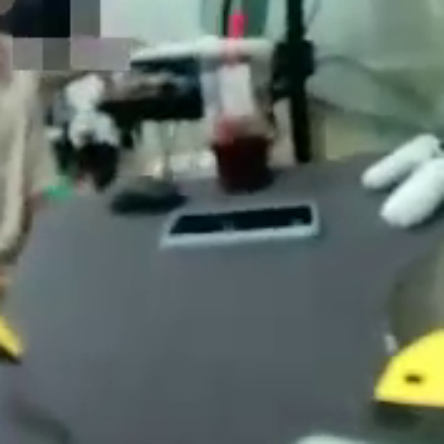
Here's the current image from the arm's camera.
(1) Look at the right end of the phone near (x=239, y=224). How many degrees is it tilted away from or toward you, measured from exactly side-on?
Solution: Toward me by 14 deg.
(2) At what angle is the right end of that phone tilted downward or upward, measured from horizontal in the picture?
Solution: Upward by 3 deg.
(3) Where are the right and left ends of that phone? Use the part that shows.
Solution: (x=318, y=219) and (x=162, y=227)
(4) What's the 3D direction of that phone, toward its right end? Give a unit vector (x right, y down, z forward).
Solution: [0.96, -0.08, -0.27]
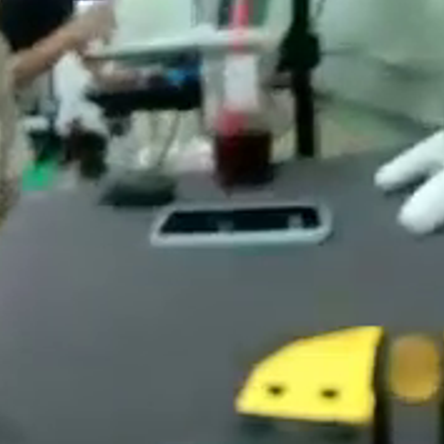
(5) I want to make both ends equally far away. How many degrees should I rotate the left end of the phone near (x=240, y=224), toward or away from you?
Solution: Turn it toward me by 12 deg.
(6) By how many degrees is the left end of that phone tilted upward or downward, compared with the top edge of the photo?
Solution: Downward by 1 deg.
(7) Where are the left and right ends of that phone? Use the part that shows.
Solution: (x=150, y=224) and (x=330, y=221)
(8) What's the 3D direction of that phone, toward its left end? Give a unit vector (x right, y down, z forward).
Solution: [-0.97, 0.03, 0.24]
